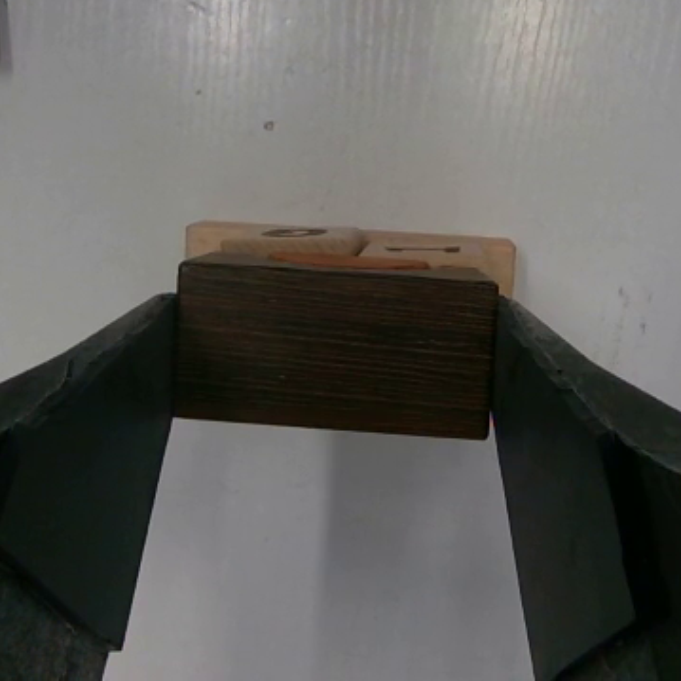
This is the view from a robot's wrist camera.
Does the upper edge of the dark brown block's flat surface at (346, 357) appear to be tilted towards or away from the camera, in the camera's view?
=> towards the camera
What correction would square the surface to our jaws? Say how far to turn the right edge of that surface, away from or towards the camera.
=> turn it away from the camera by 4°
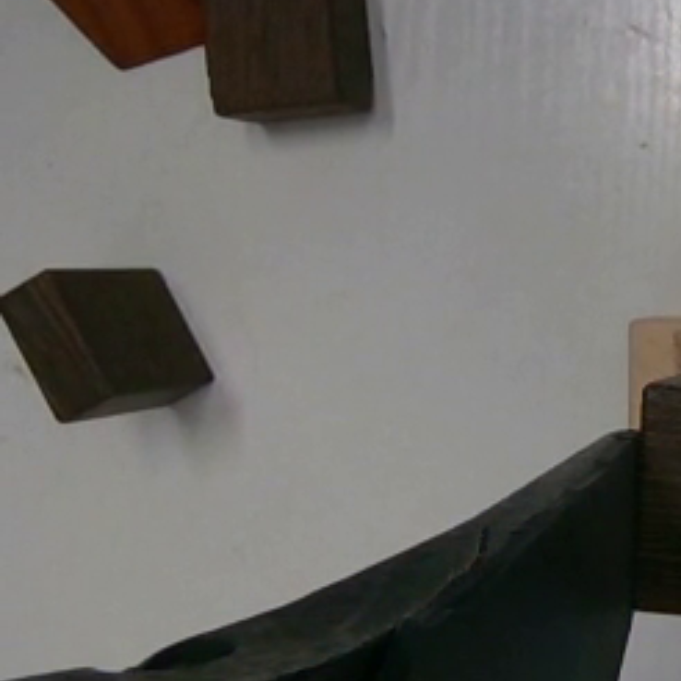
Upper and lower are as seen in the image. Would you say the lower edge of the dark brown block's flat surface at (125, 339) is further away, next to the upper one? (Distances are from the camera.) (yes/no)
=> no
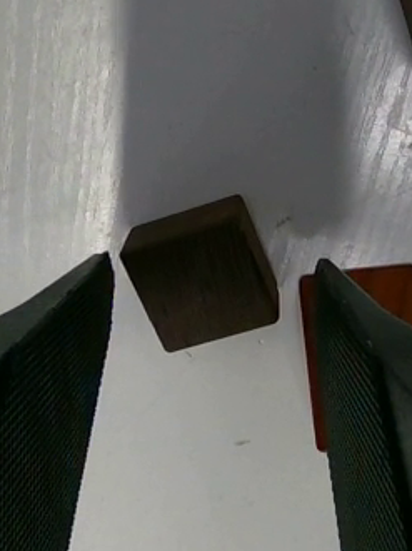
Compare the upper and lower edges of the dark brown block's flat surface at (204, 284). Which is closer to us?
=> the upper edge
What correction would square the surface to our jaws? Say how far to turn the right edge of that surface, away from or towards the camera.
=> turn it away from the camera by 2°
